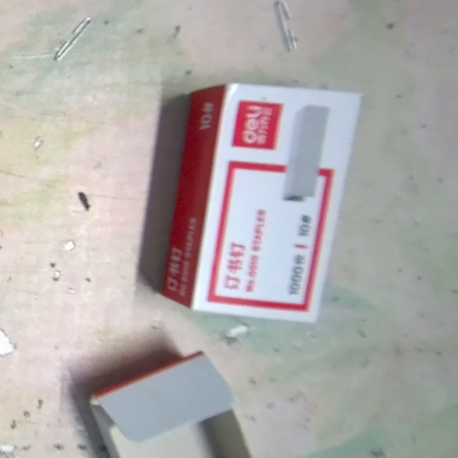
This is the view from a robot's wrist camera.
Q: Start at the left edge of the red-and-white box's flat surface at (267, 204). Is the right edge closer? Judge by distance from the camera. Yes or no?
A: No
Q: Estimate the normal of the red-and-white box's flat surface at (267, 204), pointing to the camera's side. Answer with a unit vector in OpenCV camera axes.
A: (0.62, 0.13, -0.77)
